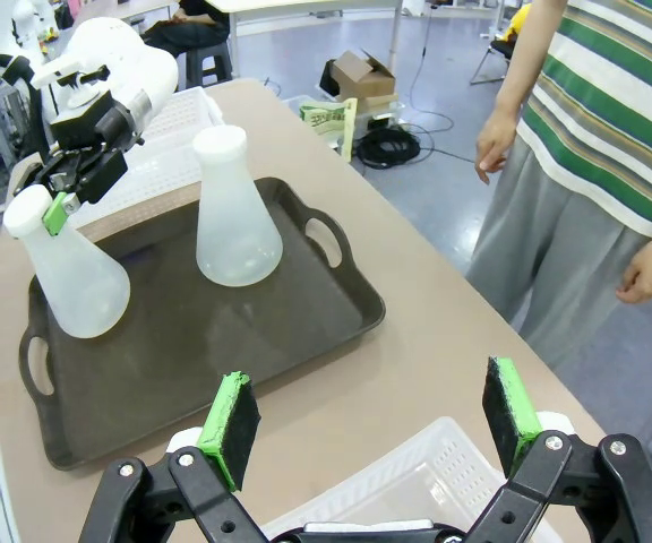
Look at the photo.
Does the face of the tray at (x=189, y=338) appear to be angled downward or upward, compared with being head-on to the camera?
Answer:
Upward.
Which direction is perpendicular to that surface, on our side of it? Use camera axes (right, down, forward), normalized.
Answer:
x=0.00, y=-0.65, z=-0.76
